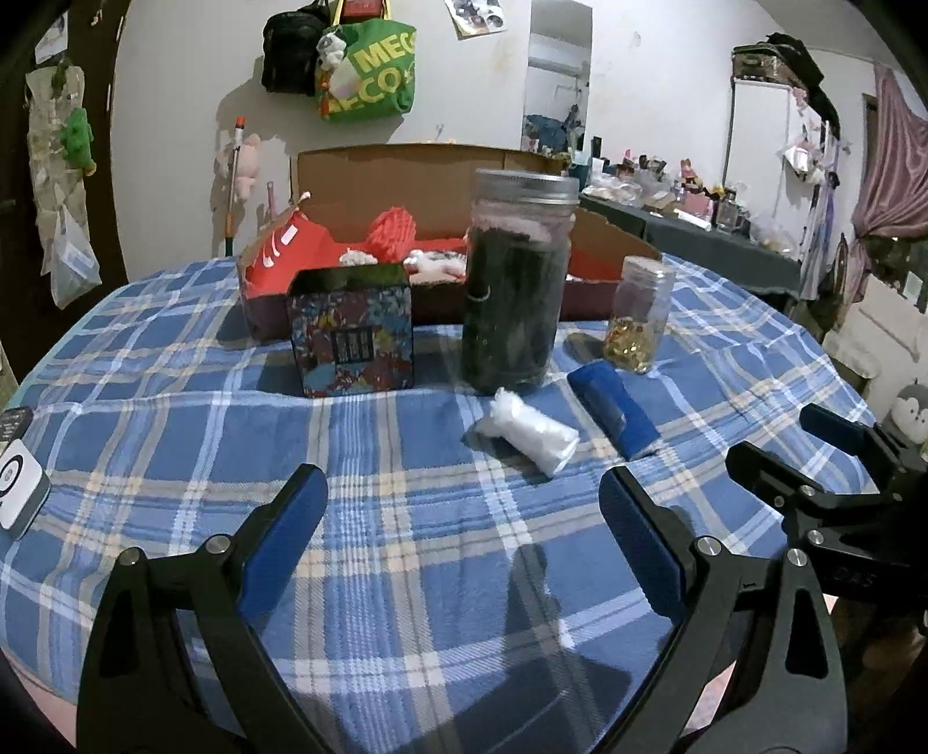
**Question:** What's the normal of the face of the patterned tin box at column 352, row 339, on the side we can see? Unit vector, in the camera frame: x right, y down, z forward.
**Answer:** [0.27, 0.57, -0.78]

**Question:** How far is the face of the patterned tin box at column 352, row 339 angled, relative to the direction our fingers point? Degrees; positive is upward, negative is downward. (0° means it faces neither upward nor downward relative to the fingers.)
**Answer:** -20

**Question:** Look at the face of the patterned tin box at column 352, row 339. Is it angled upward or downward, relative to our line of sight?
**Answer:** Down

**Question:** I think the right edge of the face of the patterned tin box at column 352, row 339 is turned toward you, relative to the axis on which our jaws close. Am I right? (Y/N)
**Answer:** N

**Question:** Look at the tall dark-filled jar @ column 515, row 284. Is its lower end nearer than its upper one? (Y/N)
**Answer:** N

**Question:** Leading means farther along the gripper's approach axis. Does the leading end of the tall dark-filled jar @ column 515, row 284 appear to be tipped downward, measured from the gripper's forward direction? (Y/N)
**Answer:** Y

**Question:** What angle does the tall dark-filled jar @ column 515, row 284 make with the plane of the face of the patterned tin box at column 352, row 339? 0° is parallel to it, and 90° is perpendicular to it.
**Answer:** 1 degree

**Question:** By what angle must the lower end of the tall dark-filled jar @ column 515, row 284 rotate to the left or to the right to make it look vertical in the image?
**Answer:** Turn it right by 7 degrees

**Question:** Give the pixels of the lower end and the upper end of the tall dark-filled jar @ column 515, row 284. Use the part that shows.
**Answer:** column 499, row 397 and column 528, row 171

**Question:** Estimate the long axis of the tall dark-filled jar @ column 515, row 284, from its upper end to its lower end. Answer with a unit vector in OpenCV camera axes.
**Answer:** [-0.06, 0.82, 0.57]

